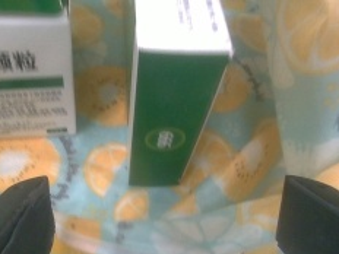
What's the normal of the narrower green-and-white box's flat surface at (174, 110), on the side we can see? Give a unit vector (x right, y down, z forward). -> [0.10, 0.81, -0.58]
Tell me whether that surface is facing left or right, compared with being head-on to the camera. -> right
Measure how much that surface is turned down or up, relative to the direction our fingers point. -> 45 deg down
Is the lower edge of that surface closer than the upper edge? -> no
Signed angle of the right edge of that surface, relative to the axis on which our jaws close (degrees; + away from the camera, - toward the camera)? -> 2
